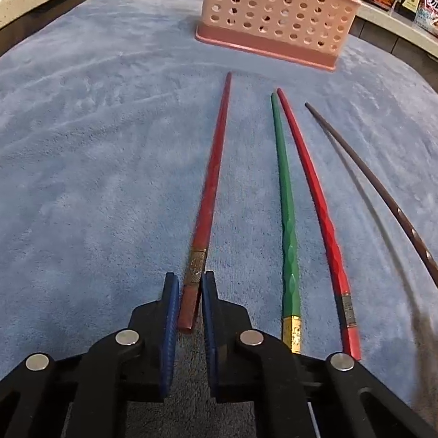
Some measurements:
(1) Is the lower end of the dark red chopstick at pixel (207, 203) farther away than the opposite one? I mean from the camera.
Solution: nope
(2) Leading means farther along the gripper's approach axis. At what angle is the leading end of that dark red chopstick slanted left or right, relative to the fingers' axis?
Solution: 13° right
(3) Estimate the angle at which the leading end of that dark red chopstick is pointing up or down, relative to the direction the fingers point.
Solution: 37° up
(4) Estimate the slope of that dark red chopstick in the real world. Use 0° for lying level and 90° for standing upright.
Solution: 1°
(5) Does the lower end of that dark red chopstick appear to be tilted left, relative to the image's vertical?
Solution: yep
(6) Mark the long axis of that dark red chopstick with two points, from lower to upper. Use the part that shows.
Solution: (183, 332) and (229, 72)
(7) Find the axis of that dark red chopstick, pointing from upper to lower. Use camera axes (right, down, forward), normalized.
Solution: (-0.12, 0.81, -0.58)
